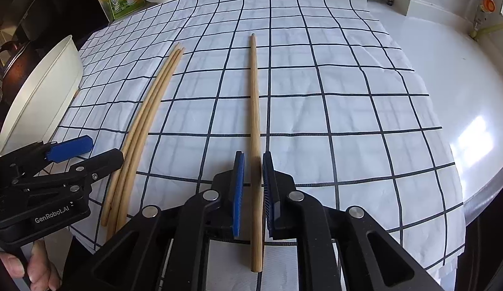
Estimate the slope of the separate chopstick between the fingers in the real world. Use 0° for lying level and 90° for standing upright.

1 degree.

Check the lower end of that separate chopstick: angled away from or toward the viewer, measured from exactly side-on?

Toward.

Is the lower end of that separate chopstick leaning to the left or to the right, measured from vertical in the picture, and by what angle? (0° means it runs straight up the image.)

Right by 1 degree.

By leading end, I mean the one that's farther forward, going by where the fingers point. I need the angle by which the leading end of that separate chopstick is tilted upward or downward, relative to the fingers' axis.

Up by 38 degrees.

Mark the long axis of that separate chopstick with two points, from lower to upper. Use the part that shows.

x=258, y=272 and x=252, y=33

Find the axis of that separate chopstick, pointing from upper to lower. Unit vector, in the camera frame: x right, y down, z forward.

[0.01, 0.88, -0.47]

